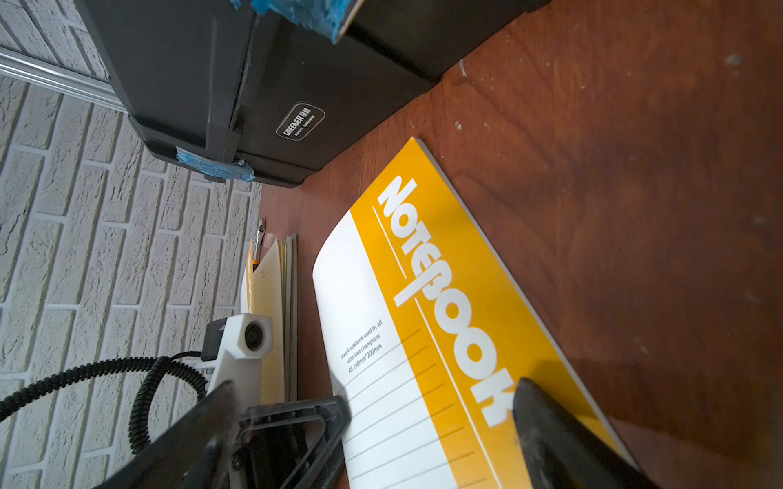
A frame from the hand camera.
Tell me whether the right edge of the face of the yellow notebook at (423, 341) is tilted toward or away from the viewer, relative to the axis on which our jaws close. Toward.
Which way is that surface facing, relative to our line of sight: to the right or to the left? Left.
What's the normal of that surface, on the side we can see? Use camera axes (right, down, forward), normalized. (-0.78, -0.15, -0.61)
